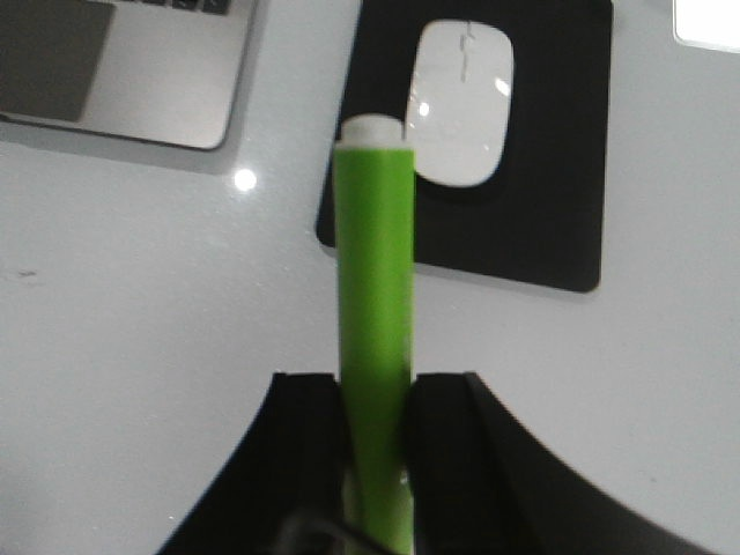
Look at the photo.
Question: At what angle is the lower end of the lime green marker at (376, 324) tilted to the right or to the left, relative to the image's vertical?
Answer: 0 deg

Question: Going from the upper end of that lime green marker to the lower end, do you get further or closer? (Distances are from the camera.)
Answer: further

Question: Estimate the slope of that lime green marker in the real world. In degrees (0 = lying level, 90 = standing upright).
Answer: 32 deg

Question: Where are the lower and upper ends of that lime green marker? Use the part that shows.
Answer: (378, 553) and (374, 114)

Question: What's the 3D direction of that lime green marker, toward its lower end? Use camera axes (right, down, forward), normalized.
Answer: x=0.01, y=0.96, z=0.27

